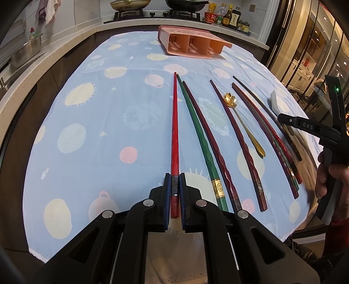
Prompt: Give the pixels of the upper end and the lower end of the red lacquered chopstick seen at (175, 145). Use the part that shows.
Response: (175, 72) and (174, 218)

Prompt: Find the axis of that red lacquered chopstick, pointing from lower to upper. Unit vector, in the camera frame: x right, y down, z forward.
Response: x=0.00, y=-0.83, z=0.56

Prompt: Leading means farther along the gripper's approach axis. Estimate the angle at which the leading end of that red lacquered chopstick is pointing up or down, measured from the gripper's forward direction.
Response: 41° up.

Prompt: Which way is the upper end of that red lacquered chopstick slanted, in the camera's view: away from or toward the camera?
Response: Away.

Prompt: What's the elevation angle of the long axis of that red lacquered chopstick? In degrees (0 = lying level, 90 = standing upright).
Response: 1°.

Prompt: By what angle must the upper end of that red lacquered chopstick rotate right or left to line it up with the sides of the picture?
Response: 0°.

